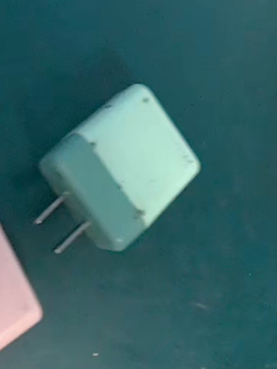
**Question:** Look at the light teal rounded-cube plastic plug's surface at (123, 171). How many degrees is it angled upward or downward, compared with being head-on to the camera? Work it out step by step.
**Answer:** Normal (right, down, forward): (0.37, 0.00, -0.93)
Result: upward by 1°

